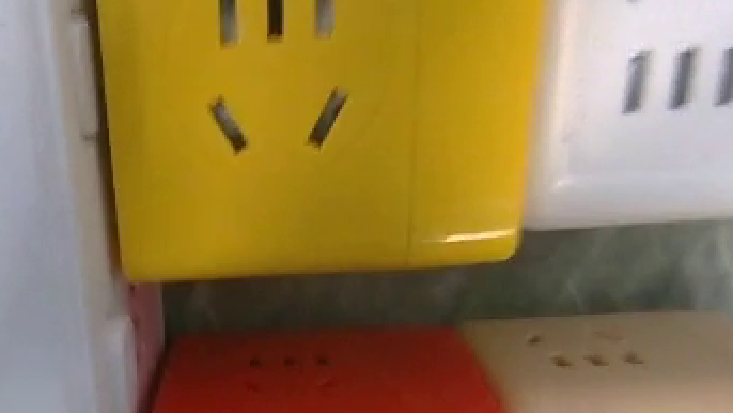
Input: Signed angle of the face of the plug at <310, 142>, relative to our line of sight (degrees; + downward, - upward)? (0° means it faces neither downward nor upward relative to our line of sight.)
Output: 4
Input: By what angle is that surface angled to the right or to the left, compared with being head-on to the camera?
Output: 8° right
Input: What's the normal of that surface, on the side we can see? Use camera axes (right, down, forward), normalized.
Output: [0.19, 0.14, -0.97]
